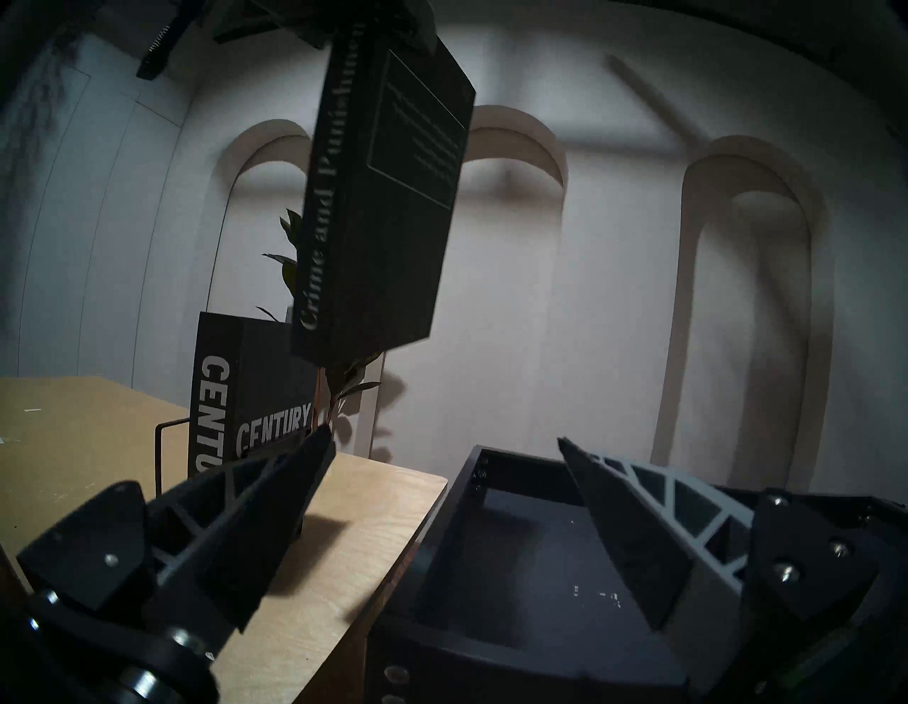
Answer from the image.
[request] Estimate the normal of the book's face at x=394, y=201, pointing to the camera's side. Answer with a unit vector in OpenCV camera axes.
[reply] (0.90, 0.28, -0.34)
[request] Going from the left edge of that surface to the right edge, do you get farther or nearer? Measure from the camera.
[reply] farther
